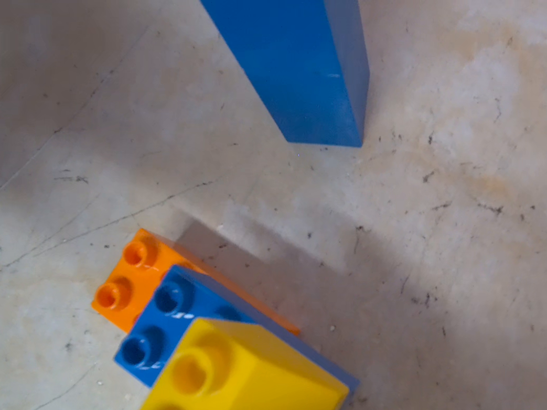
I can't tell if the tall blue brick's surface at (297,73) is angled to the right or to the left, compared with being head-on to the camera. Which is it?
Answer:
left
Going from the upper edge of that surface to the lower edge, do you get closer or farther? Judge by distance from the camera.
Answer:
farther
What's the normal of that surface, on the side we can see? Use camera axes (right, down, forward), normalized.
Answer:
x=-0.18, y=0.92, z=-0.35
